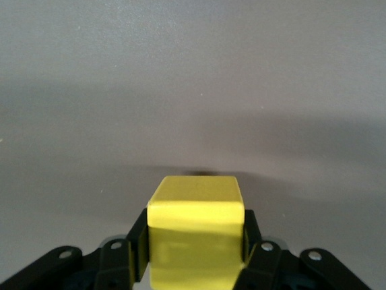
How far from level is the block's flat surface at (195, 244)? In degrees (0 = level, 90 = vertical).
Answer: 9 deg
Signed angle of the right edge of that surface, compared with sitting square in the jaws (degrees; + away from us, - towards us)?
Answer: 1
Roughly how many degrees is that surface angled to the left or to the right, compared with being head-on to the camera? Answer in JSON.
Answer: {"direction": "left", "degrees": 3}
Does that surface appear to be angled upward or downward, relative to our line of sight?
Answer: Down
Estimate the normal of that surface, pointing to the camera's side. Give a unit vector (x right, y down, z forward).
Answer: x=-0.06, y=0.13, z=-0.99
